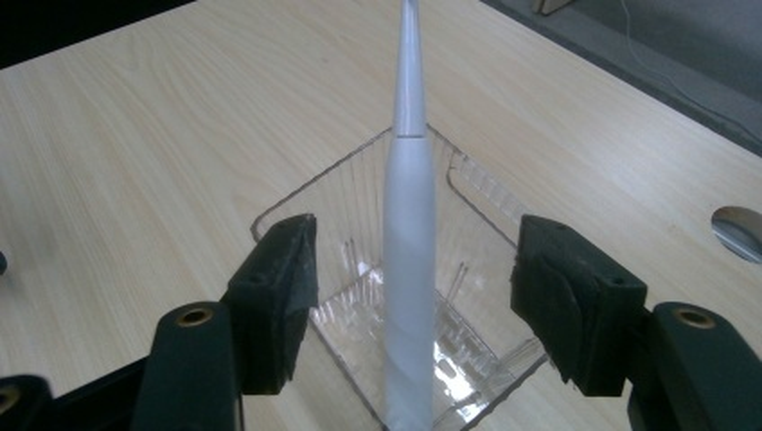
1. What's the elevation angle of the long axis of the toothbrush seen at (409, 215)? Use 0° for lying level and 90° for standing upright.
38°
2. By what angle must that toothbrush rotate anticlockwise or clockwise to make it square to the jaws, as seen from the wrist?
turn it 1° clockwise
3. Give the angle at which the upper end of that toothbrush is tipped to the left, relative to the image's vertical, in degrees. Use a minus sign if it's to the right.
1
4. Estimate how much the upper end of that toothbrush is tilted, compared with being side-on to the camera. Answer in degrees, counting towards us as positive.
6
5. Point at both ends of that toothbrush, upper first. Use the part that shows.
(406, 0) and (411, 430)
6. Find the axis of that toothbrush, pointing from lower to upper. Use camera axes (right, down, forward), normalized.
(-0.02, -1.00, -0.07)
